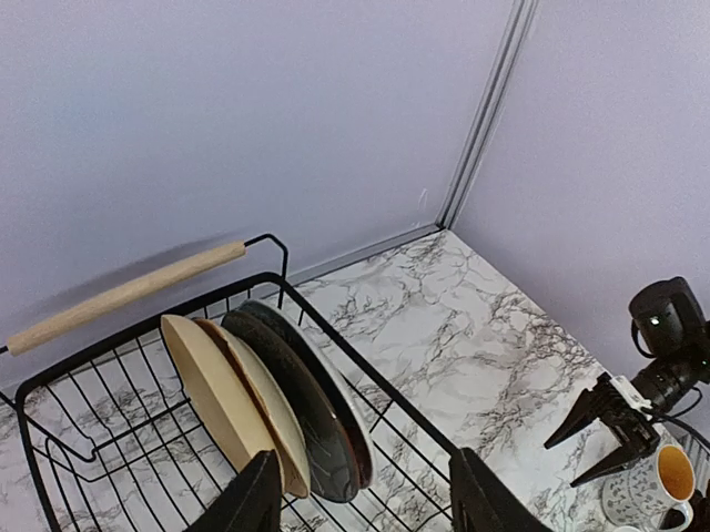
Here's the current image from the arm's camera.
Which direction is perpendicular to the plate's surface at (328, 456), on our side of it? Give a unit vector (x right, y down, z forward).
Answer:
x=-0.53, y=0.32, z=-0.78
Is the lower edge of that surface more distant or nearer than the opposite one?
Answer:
more distant
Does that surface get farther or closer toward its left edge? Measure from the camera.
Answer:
farther
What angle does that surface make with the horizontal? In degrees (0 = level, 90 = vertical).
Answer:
79°
